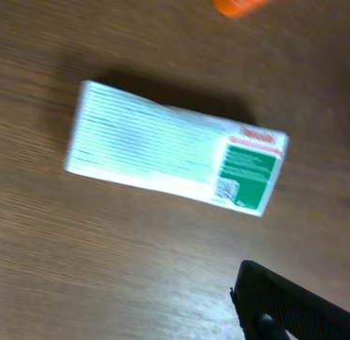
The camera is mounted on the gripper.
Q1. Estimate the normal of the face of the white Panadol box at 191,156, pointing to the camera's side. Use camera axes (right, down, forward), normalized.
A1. [0.36, 0.19, -0.91]

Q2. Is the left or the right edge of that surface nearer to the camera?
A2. The left edge.

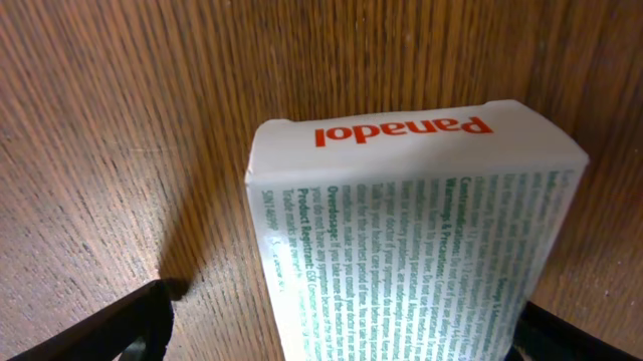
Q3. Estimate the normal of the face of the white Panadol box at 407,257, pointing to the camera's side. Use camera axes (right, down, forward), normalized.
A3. [0.00, 0.48, -0.88]

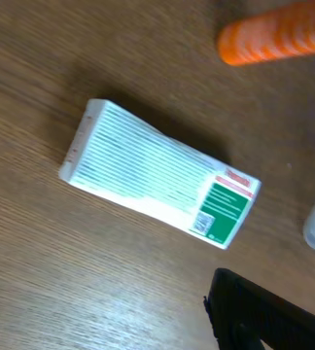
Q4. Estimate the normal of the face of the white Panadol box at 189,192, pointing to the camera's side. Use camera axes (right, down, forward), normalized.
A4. [0.50, 0.23, -0.84]

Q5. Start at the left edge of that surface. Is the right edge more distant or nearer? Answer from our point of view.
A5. More distant.

